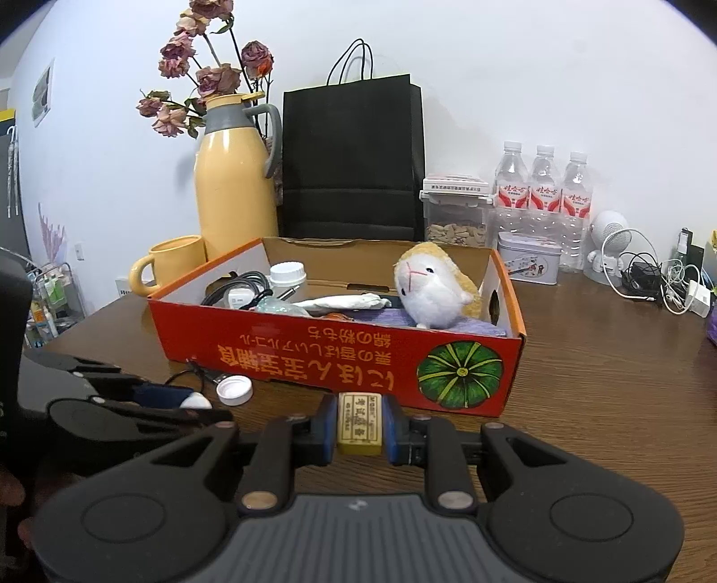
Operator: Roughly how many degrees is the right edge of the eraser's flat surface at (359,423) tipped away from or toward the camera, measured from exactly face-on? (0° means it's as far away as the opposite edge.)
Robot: toward the camera by 2°
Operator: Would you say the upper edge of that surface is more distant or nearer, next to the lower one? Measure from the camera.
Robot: more distant
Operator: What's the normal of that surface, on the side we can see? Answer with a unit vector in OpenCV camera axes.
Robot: x=-0.02, y=-0.82, z=-0.58
